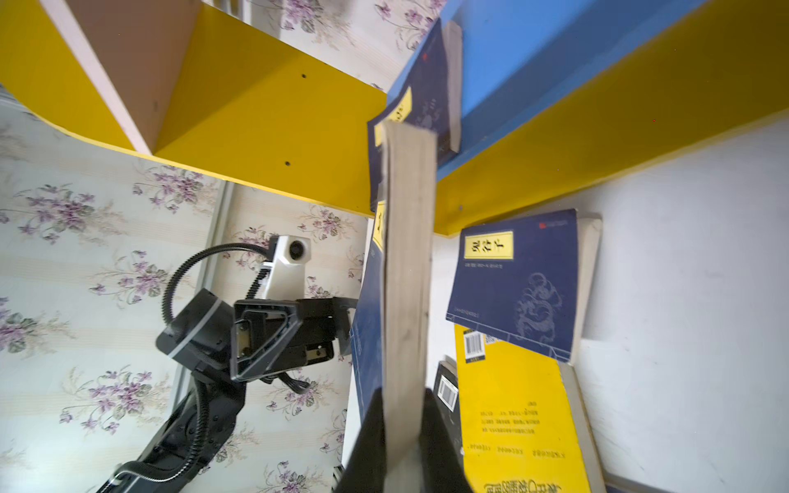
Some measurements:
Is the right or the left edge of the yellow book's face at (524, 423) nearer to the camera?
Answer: the right edge
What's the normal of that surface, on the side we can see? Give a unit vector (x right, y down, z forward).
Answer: x=-0.86, y=-0.27, z=-0.42
